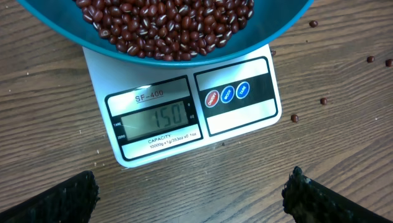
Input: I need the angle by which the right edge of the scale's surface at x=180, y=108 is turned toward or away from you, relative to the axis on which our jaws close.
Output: away by 10 degrees
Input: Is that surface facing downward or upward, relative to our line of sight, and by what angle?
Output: down by 4 degrees
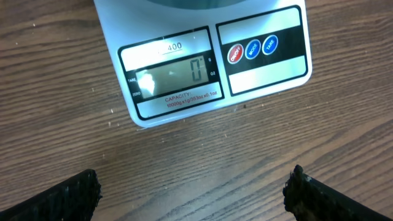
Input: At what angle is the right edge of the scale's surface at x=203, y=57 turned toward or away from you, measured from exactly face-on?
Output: away by 9 degrees
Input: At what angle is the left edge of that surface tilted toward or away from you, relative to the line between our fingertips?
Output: toward by 7 degrees
